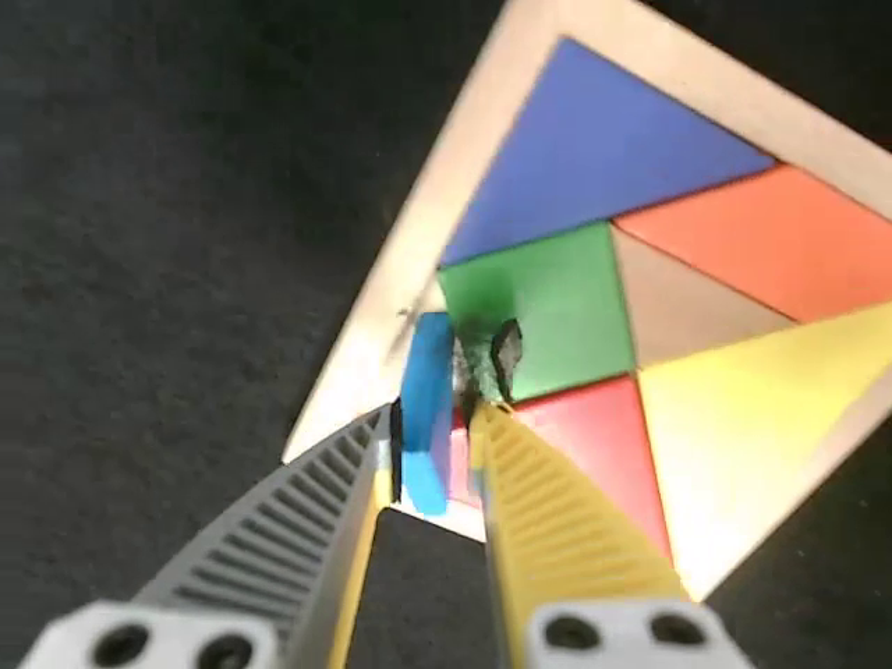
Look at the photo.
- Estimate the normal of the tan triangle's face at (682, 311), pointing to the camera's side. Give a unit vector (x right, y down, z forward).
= x=0.04, y=0.48, z=-0.88
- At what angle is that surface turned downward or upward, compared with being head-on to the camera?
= 29 degrees down
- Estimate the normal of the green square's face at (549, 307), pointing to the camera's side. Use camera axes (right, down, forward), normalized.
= x=0.03, y=0.49, z=-0.87
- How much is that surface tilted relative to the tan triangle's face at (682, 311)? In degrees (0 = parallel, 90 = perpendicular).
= 1 degree
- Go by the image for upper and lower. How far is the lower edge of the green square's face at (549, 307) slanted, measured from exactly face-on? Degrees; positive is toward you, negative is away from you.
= -27
